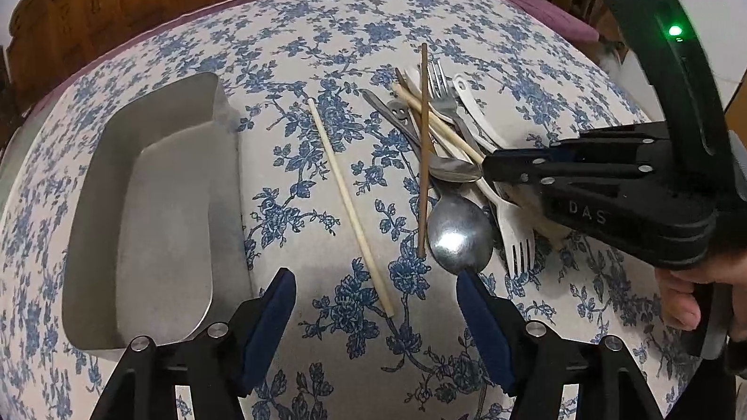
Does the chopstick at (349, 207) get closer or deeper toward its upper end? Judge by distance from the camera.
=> Deeper
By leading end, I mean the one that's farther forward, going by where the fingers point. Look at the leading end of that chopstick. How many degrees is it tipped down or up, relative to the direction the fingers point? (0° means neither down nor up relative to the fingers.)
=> 42° up
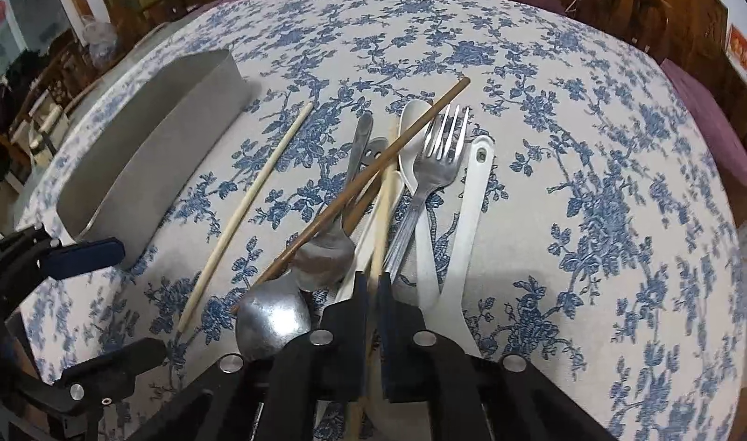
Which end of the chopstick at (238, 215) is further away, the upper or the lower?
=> The upper end
